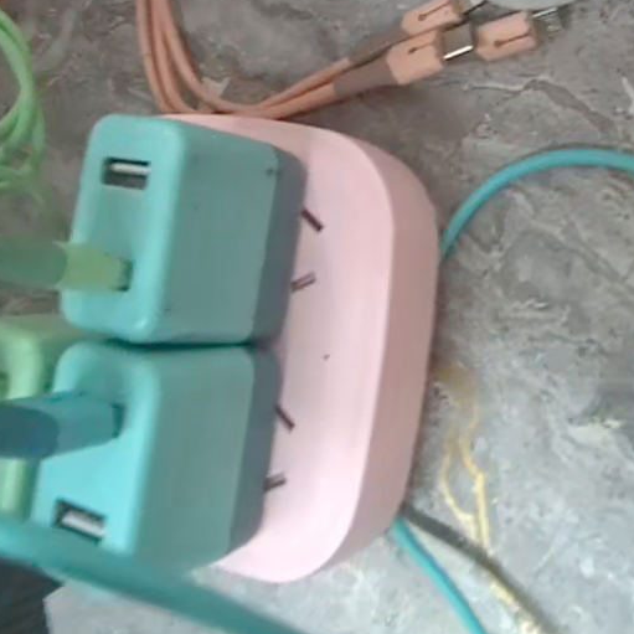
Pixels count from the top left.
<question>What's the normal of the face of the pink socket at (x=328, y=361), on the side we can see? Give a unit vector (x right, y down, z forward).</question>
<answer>(-0.48, 0.04, -0.87)</answer>
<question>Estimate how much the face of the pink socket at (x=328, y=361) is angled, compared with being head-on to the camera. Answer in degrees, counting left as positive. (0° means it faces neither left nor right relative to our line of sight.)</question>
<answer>28</answer>
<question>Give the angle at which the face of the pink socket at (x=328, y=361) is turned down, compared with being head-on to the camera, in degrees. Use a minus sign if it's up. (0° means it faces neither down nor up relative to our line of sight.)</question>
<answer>5</answer>
